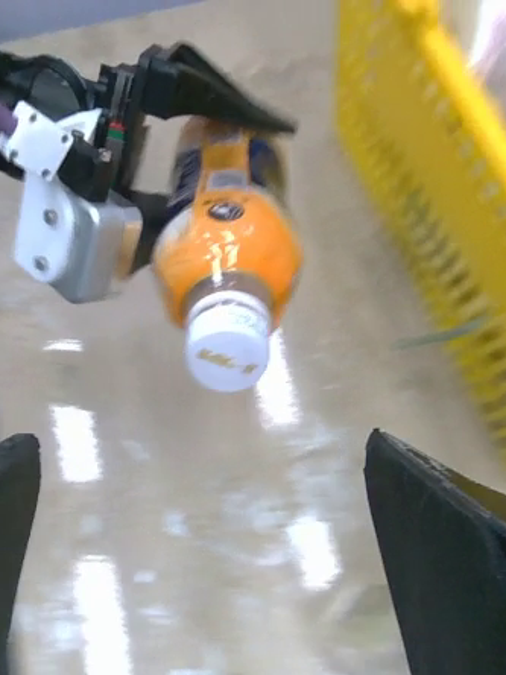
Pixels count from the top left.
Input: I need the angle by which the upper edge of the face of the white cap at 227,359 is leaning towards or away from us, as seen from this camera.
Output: 38 degrees towards us
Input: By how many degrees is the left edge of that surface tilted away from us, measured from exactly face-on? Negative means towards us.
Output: 0
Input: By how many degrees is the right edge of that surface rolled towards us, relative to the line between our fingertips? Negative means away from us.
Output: 2
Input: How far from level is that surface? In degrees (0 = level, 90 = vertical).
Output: 57 degrees
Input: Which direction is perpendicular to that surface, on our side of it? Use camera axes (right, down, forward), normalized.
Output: (0.03, 0.58, -0.81)
